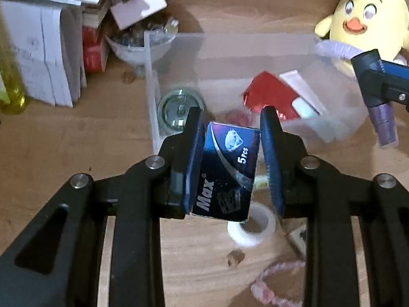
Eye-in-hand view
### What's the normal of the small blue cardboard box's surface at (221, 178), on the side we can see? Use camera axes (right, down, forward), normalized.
(-0.03, -0.18, -0.98)

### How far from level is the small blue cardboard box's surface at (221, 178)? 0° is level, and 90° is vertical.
24°

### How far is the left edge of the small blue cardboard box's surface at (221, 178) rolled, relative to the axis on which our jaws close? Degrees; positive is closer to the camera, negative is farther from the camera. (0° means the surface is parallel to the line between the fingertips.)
4

